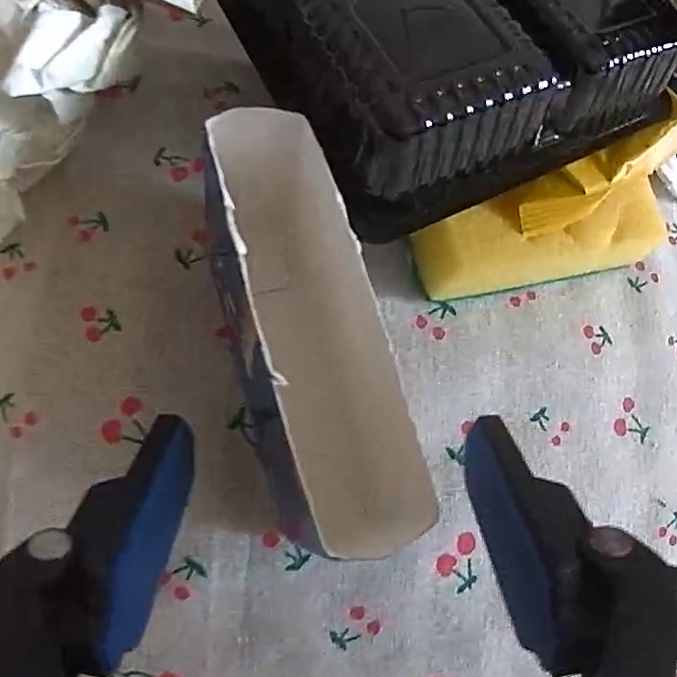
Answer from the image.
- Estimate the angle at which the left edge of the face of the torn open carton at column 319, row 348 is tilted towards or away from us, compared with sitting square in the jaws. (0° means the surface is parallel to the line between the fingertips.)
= Towards by 12°
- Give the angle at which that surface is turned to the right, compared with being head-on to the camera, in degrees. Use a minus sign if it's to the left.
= 12
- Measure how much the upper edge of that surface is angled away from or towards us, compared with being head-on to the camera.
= Away by 16°
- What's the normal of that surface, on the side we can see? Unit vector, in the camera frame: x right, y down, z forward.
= [0.23, -0.28, -0.93]
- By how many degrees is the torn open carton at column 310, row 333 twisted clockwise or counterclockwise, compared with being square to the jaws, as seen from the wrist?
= CCW by 19°
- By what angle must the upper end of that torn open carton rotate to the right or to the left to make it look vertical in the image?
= Turn it right by 16°
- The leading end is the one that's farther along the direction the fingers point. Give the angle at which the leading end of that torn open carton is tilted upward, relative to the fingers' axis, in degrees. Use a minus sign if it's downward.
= 56
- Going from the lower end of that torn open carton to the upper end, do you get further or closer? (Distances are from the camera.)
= Further
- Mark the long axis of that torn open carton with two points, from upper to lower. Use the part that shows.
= column 248, row 104 and column 375, row 560
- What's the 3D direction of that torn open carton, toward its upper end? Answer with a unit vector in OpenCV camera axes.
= [-0.27, -0.94, 0.21]
